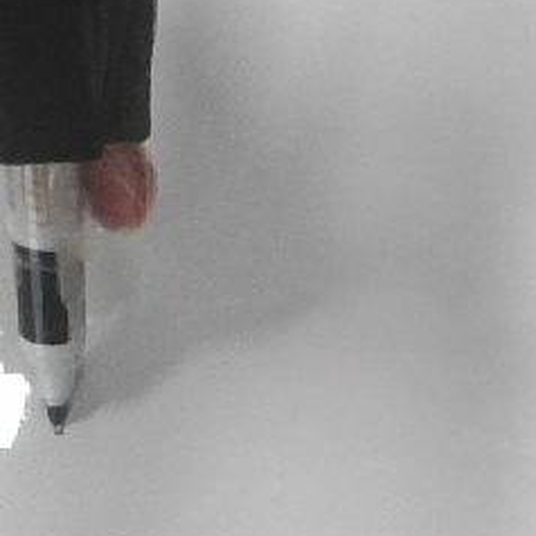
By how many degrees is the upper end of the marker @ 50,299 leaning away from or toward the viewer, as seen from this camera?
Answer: 42 deg toward
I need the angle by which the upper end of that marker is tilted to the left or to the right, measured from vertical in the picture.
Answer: 5 deg left
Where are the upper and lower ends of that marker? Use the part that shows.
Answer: 39,162 and 62,433
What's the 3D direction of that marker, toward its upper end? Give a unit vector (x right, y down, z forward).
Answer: x=0.07, y=-0.76, z=-0.64
